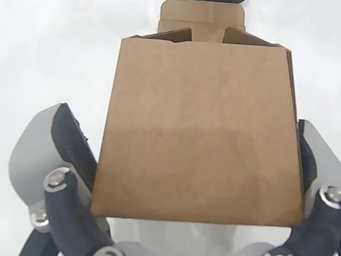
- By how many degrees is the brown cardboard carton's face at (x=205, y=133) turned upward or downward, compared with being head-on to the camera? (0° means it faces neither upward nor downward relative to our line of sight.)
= Upward by 18 degrees
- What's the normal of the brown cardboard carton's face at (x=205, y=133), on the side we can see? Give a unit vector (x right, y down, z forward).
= (-0.10, -0.34, -0.94)
